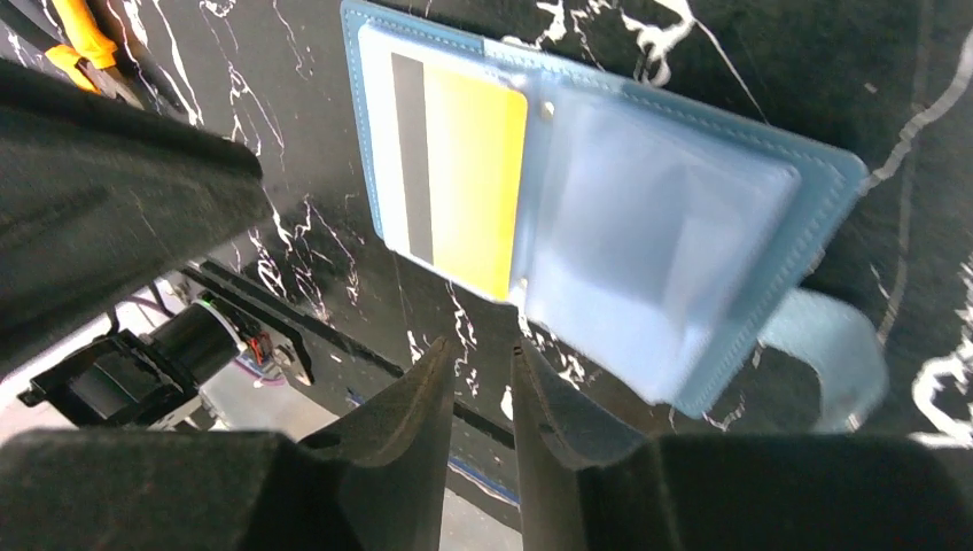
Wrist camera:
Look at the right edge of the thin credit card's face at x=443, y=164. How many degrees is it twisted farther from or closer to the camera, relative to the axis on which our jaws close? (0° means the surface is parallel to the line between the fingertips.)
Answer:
closer to the camera by 34 degrees
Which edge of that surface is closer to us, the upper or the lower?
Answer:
the upper edge
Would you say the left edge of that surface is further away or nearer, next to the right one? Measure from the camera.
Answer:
further away
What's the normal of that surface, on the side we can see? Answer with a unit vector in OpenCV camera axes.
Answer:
x=-0.55, y=0.58, z=-0.60
